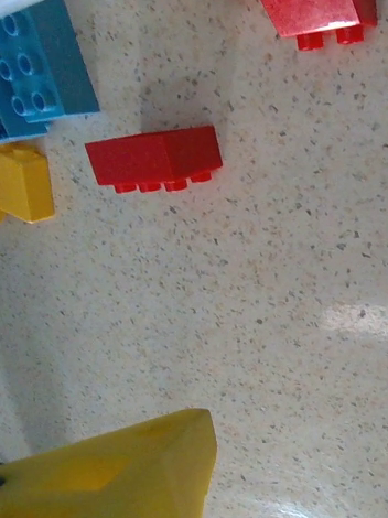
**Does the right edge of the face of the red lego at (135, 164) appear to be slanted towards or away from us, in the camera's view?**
towards us

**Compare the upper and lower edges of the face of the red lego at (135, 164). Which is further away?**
the lower edge

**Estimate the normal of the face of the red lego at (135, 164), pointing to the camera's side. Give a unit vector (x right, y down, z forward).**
(-0.65, 0.37, -0.66)

